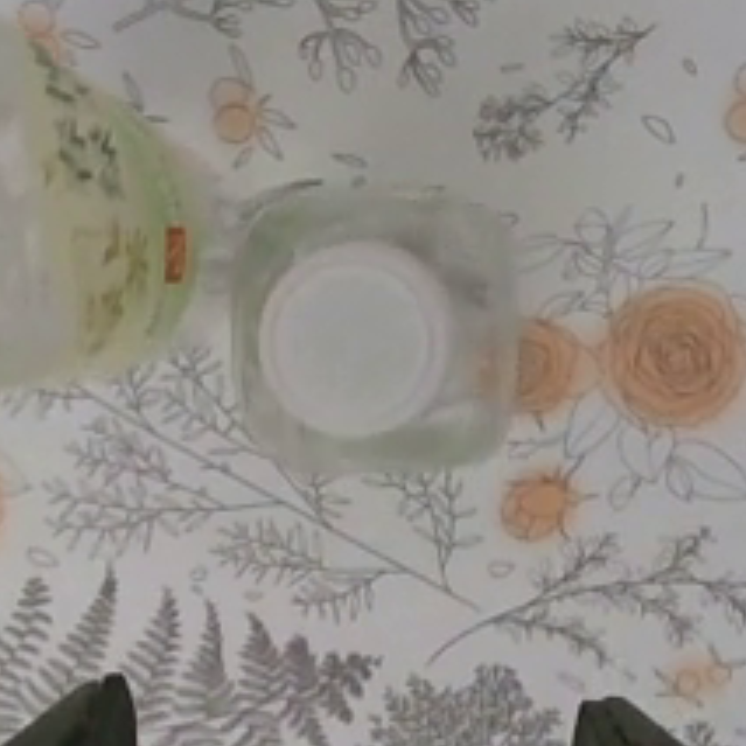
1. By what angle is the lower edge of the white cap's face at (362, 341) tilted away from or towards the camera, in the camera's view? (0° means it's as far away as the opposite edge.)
4 degrees away
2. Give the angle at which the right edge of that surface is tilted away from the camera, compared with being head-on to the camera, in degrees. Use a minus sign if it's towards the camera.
-6
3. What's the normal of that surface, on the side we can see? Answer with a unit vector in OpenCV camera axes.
x=-0.10, y=0.09, z=-0.99
